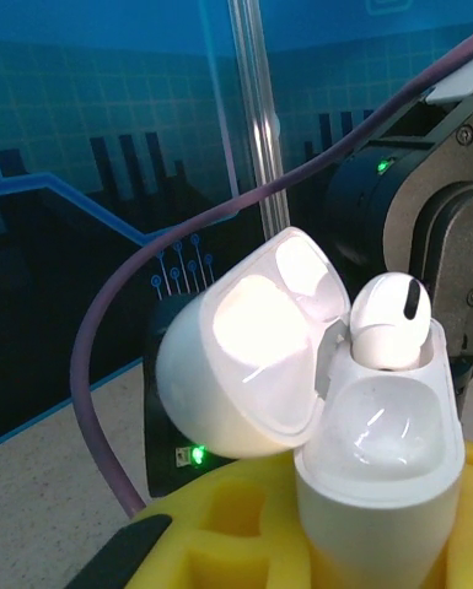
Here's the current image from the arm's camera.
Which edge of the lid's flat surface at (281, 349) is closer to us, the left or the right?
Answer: the left edge
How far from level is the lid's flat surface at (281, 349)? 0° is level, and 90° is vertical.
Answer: 59°
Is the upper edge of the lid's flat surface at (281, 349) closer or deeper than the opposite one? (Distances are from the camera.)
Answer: deeper
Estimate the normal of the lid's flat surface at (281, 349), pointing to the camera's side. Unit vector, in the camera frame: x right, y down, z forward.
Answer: (0.70, -0.51, -0.50)
